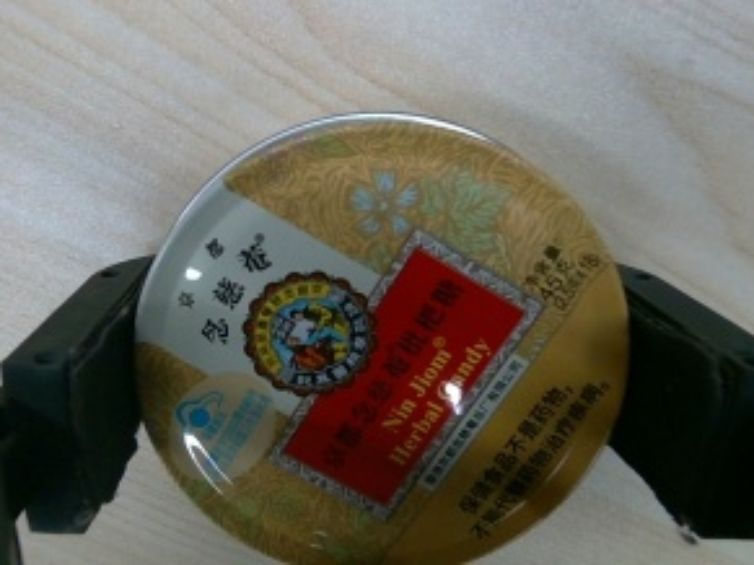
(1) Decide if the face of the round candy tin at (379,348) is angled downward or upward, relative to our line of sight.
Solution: down
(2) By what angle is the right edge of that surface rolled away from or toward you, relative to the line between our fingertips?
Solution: 0°
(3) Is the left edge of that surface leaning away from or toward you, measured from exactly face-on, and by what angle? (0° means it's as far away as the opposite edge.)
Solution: 7° toward
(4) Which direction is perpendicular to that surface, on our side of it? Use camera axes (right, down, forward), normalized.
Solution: x=0.10, y=0.26, z=-0.96
